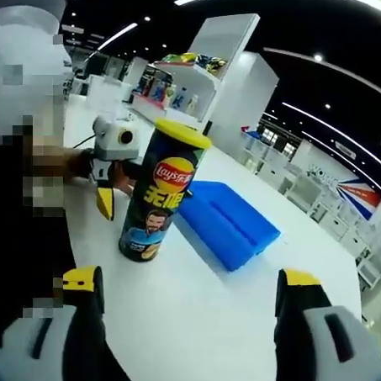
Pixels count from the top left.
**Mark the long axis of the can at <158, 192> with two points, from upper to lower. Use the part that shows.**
<186, 125> and <133, 260>

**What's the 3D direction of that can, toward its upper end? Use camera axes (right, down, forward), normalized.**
[0.40, -0.80, -0.45]

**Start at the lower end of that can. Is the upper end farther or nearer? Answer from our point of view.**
Nearer.

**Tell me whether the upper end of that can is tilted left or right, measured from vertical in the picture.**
Right.

